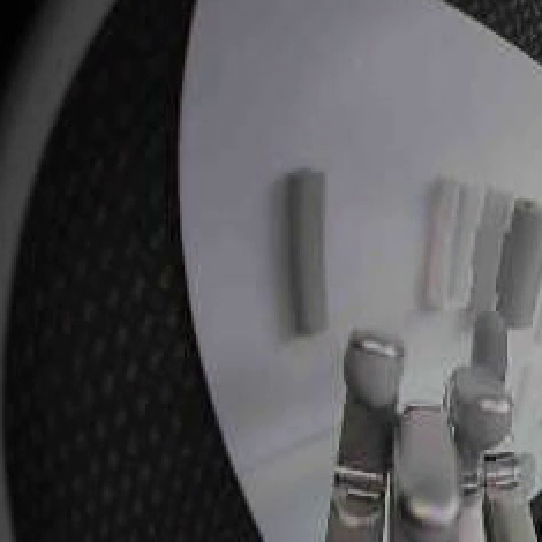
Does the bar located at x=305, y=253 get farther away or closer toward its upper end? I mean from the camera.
closer
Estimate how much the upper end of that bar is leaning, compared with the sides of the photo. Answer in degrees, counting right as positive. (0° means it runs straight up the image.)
-3
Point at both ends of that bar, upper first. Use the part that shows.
x=304, y=169 and x=312, y=335
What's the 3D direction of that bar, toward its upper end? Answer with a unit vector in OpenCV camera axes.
[-0.14, -0.94, -0.30]
